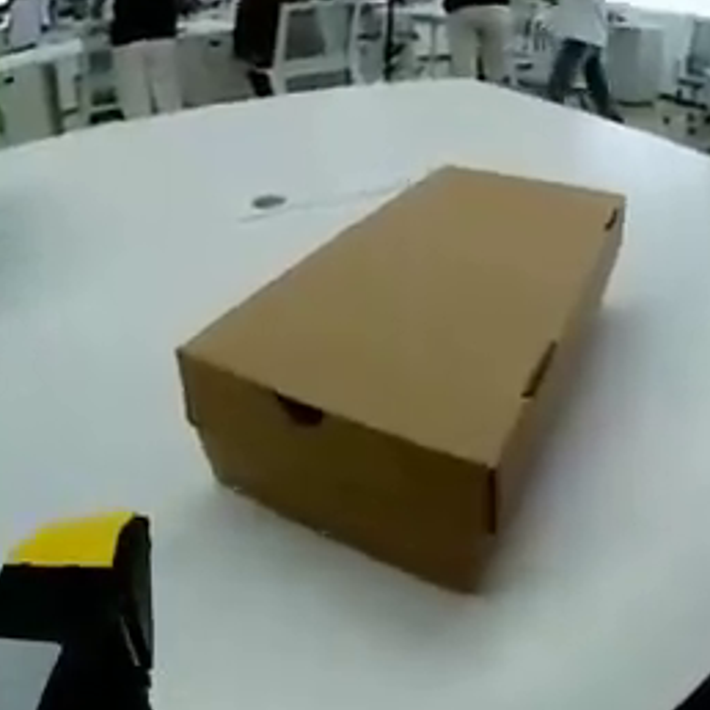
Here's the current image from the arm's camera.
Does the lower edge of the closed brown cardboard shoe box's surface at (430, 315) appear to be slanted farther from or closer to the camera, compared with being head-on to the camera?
Closer.
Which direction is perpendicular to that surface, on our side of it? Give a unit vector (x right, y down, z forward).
x=-0.07, y=-0.80, z=-0.59
